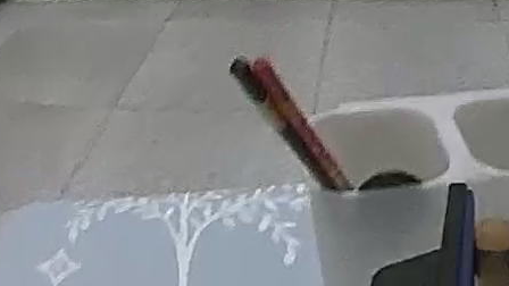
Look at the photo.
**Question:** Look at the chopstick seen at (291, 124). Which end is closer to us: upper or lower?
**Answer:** Upper

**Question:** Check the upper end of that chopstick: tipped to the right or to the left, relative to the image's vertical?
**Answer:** Left

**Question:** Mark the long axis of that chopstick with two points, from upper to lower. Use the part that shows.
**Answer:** (241, 53) and (343, 194)

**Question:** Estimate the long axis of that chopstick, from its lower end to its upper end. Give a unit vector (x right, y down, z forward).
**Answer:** (-0.42, -0.50, -0.76)

